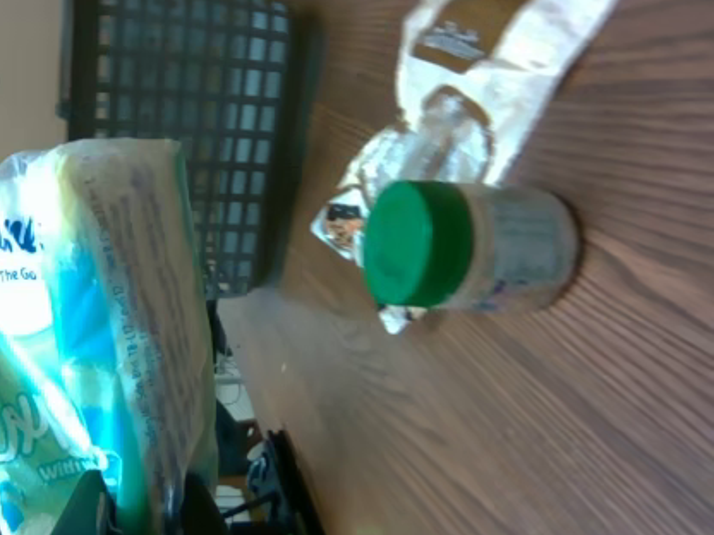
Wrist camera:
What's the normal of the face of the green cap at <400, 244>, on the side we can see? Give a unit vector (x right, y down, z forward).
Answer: (-0.86, -0.04, -0.51)
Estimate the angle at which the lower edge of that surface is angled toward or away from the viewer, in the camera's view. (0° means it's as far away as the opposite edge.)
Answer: toward by 6°
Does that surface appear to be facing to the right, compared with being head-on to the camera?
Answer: no
